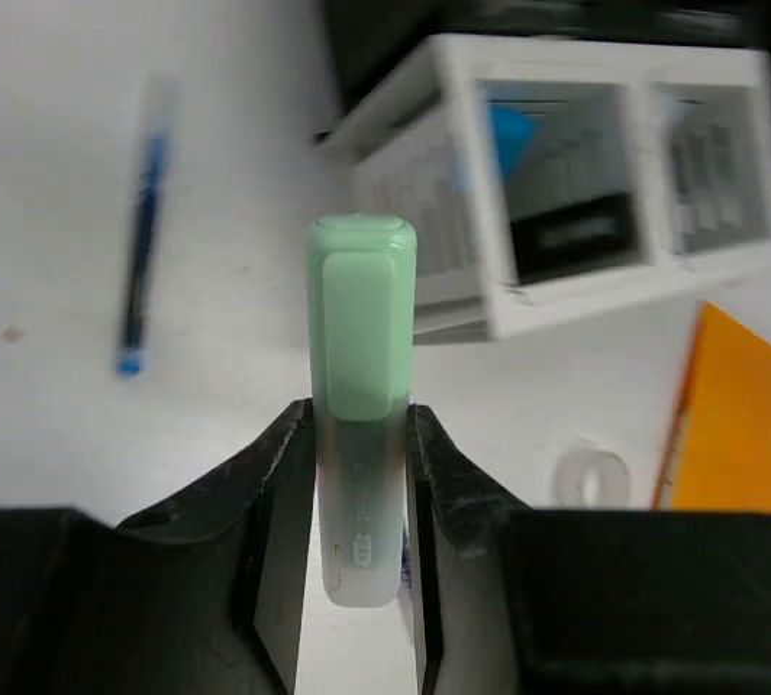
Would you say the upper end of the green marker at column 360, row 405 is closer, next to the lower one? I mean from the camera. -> yes
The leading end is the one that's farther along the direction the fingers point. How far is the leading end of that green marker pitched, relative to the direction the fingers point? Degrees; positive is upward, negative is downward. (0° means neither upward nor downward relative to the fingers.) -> 67
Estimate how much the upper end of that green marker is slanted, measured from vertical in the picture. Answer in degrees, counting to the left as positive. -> 0
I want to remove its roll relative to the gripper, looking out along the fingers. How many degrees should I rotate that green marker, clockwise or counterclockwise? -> turn it 1° CCW
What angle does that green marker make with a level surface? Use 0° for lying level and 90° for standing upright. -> 29°
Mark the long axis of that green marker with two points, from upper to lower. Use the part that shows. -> column 359, row 214 and column 360, row 606
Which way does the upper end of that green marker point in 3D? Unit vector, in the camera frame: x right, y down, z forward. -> x=0.02, y=-0.89, z=-0.46
